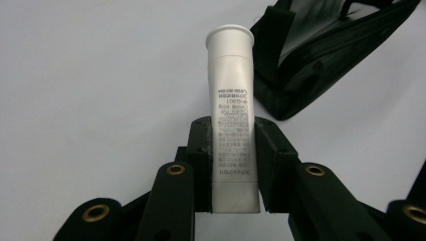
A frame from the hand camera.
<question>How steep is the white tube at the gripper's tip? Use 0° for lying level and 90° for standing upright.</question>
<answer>16 deg</answer>
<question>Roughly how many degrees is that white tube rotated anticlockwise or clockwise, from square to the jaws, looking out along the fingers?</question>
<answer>2 deg anticlockwise</answer>
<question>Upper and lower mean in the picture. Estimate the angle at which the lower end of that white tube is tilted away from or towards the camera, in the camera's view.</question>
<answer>20 deg towards the camera</answer>
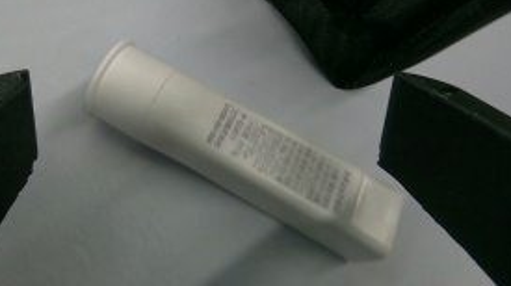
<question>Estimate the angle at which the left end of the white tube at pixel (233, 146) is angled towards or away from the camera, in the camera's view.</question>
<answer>4 deg towards the camera</answer>
